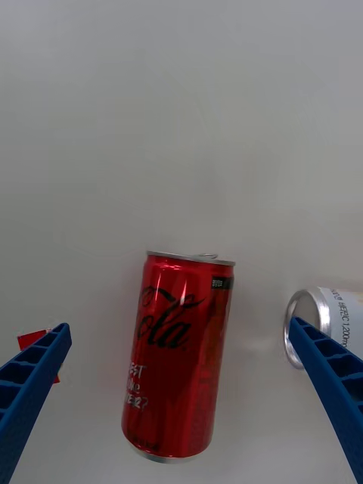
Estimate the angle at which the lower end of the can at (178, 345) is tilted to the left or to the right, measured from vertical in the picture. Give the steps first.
Ends: lower (159, 461); upper (194, 250)
Result: 9° to the left
